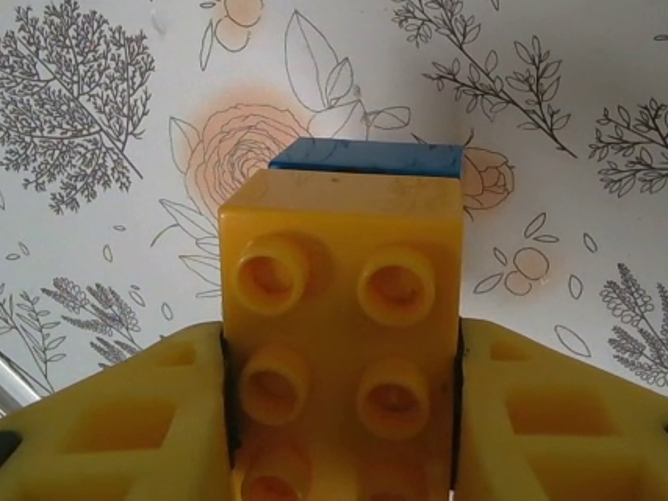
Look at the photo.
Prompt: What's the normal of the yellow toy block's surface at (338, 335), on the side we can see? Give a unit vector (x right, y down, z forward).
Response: x=-0.14, y=0.31, z=-0.94

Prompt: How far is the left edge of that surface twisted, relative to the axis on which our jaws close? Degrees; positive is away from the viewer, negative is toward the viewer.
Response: 8

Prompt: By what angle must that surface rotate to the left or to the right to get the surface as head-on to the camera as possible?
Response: Turn it 9 degrees right

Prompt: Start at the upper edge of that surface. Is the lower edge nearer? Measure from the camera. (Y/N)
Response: N

